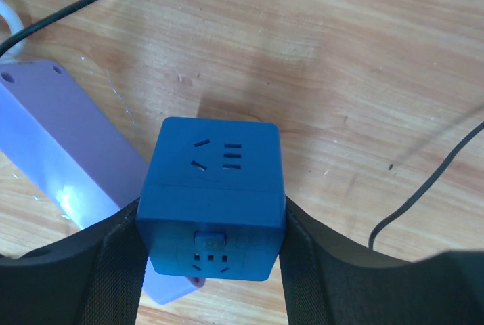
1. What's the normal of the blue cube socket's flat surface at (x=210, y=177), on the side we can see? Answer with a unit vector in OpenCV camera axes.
[0.08, -0.63, -0.77]
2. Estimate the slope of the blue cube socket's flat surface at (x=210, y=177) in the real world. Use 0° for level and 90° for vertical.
62°
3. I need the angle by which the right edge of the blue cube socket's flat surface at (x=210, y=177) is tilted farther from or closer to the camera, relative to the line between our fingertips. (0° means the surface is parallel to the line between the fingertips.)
2° farther from the camera
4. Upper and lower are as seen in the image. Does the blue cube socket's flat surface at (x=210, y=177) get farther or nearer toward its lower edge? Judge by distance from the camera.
nearer
